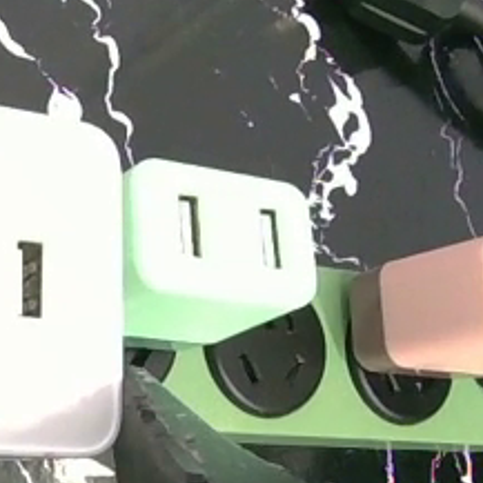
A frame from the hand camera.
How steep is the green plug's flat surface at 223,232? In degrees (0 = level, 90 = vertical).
1°
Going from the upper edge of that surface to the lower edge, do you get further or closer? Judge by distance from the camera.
closer
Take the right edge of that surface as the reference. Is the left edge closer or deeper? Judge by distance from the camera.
closer
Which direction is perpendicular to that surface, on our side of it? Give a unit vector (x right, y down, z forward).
x=0.59, y=-0.25, z=-0.77
